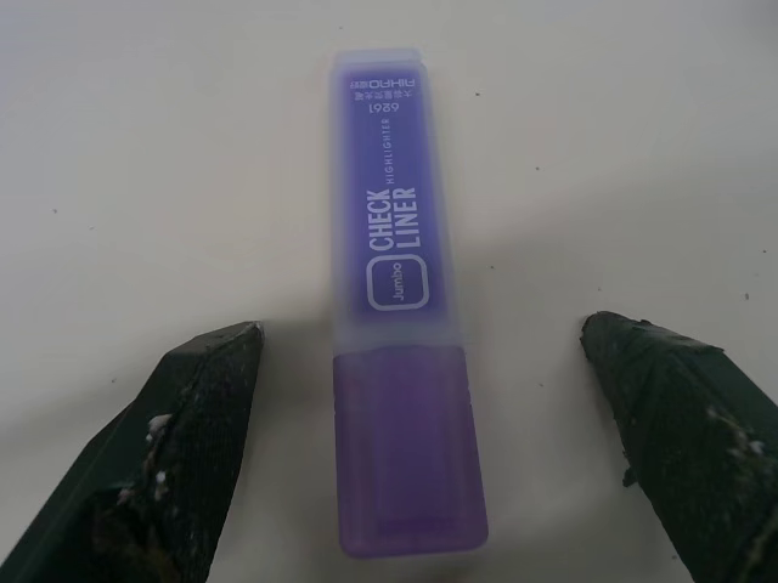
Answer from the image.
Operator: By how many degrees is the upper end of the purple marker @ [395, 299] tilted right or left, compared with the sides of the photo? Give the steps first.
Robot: Ends: upper [375, 50]; lower [416, 553]
Result: 5° left
